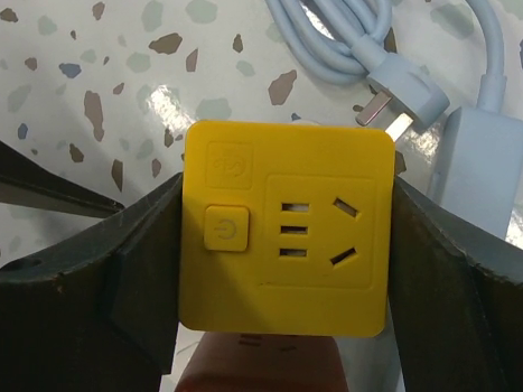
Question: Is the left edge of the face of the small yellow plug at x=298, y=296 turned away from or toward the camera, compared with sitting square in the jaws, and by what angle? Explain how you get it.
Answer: Normal (right, down, forward): [-0.07, 0.06, -1.00]
Line between the fingertips: [1.00, 0.01, -0.07]
Result: 0 degrees

